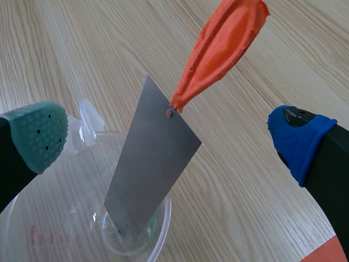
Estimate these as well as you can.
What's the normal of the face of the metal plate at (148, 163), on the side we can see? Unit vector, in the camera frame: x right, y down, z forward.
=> (-0.76, 0.30, -0.58)
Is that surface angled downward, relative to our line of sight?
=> yes
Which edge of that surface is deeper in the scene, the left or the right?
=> left
